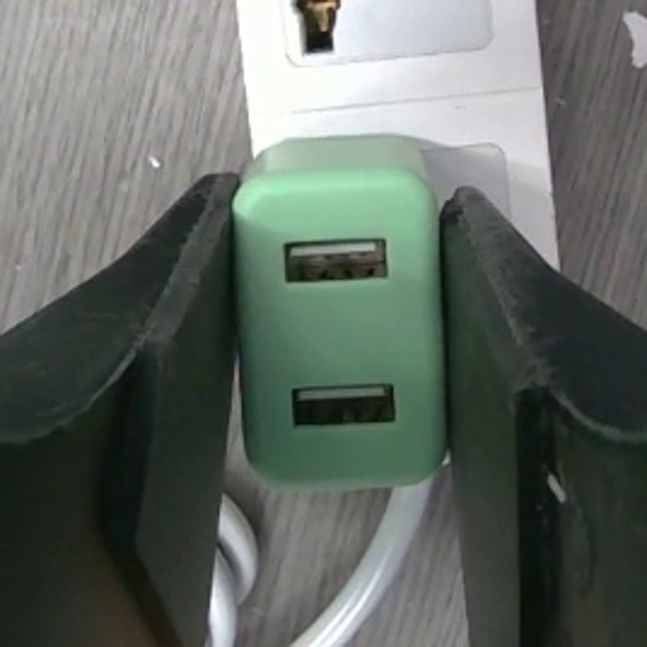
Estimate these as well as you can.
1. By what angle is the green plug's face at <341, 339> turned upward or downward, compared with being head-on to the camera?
19 degrees downward.
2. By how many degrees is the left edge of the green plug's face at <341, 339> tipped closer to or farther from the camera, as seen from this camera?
2 degrees closer to the camera.
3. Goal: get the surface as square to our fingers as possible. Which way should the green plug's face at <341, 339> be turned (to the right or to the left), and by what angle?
Turn it 4 degrees to the left.
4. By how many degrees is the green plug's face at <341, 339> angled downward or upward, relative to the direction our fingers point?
45 degrees upward.
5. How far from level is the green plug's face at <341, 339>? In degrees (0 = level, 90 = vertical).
4 degrees.
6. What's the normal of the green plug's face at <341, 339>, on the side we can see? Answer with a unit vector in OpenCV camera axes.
[0.02, 0.32, -0.95]
